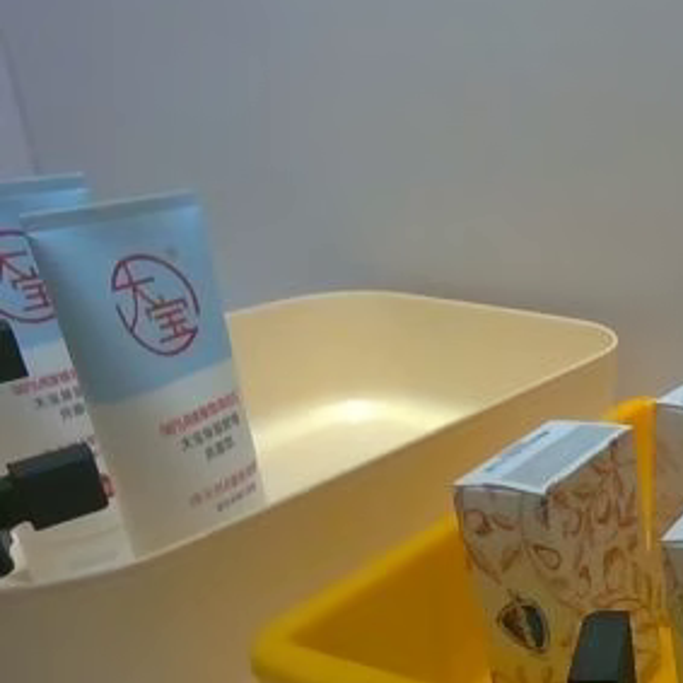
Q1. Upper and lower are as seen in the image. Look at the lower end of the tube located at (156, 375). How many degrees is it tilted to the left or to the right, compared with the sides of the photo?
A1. 16° right.

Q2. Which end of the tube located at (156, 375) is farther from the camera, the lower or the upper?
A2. Lower.

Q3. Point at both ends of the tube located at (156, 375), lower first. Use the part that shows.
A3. (203, 540) and (105, 198)

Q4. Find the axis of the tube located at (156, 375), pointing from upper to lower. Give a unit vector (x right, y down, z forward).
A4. (0.15, 0.95, 0.26)

